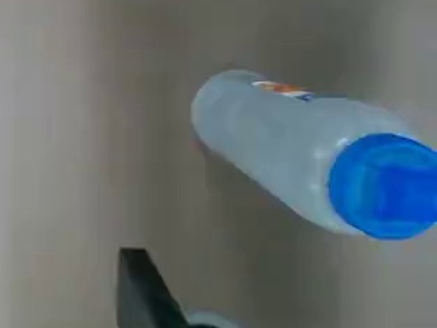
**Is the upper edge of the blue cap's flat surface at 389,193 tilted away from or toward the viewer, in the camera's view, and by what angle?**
10 deg toward the viewer

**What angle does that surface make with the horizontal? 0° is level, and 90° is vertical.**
18 deg

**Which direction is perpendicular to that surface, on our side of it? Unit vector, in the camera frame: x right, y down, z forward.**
(0.07, 0.13, -0.99)

